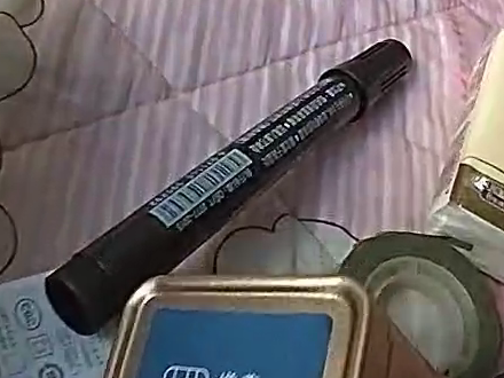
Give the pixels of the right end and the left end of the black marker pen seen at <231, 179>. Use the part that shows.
<406, 46> and <58, 315>
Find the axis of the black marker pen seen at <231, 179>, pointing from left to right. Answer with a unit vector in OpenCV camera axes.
(0.59, -0.48, 0.65)
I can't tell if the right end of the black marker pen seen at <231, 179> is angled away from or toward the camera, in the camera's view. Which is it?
Away.
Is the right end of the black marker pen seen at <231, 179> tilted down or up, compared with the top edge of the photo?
Up.
